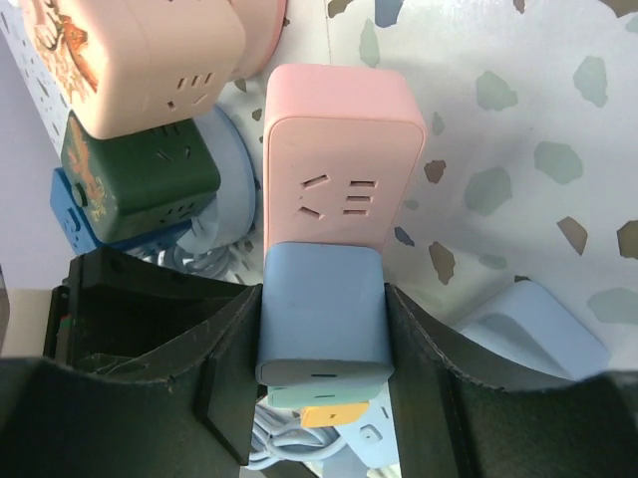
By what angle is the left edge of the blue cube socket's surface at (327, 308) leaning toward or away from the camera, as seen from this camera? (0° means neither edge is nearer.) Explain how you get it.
Normal (right, down, forward): [0.08, -0.52, -0.85]
Result: toward by 6°

